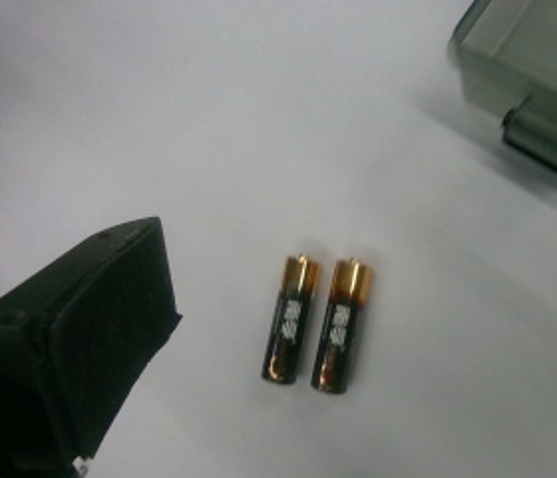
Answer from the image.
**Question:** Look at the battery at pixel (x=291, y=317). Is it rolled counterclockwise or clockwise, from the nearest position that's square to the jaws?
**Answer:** Clockwise.

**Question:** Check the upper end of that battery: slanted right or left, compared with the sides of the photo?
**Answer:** Right.

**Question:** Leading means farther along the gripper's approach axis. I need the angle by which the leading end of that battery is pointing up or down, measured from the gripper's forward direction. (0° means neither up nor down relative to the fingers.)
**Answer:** Up by 67 deg.

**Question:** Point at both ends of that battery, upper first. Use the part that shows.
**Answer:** (x=305, y=255) and (x=275, y=382)

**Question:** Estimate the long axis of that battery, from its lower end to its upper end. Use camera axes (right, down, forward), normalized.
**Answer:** x=0.23, y=-0.97, z=0.06

